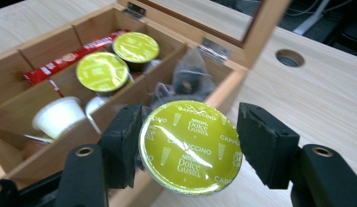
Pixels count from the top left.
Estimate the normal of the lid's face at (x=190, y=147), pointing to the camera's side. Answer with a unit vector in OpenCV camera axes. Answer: x=0.10, y=-0.55, z=-0.83
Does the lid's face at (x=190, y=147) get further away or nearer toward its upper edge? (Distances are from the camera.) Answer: further away
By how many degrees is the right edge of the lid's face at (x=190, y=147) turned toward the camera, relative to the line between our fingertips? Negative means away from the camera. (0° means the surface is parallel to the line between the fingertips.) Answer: -4
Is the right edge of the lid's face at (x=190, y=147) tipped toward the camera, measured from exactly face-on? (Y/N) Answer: N
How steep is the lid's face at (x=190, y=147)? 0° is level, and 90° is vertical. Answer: 5 degrees
